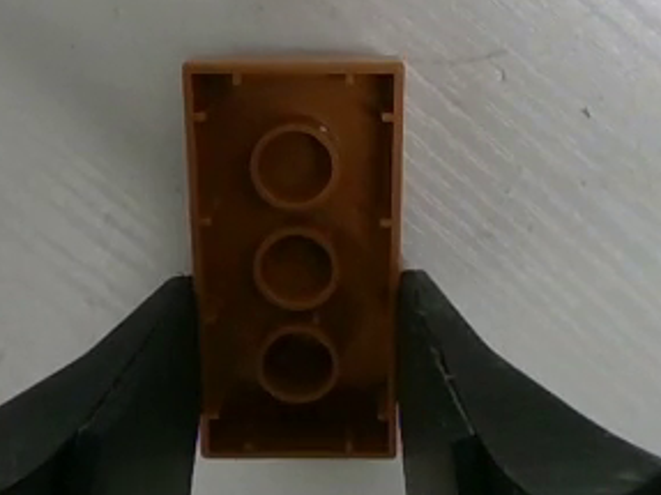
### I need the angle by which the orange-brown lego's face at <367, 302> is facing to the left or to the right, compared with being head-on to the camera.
to the right by 3°

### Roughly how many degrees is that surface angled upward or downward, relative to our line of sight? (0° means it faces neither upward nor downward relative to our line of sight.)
downward by 21°

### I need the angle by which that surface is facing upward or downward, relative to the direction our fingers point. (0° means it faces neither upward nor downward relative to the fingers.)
upward by 37°

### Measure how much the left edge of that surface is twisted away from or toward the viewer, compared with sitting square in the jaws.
toward the viewer by 1°

